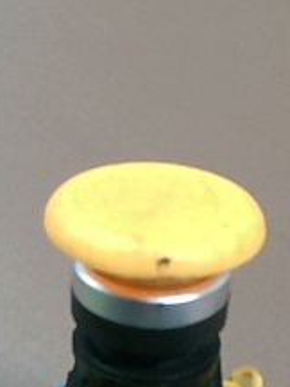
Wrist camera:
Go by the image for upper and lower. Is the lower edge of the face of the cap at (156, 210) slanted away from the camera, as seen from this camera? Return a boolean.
False
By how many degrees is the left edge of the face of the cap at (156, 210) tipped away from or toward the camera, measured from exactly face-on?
2 deg toward
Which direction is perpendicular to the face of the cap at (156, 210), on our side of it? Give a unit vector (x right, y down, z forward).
[0.01, -0.87, -0.50]
